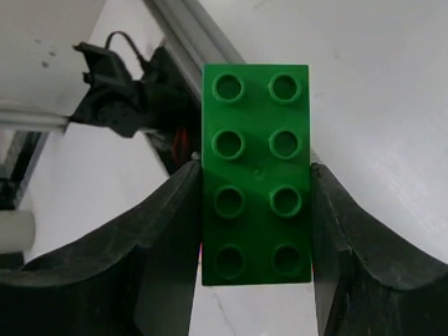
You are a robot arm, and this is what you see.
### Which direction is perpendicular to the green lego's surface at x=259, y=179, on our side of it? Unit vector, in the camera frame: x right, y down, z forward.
[-0.05, 0.01, -1.00]

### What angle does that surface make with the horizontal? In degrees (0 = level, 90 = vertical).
48 degrees

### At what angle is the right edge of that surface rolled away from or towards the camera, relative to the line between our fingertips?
3 degrees away from the camera

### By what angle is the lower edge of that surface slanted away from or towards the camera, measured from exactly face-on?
2 degrees away from the camera

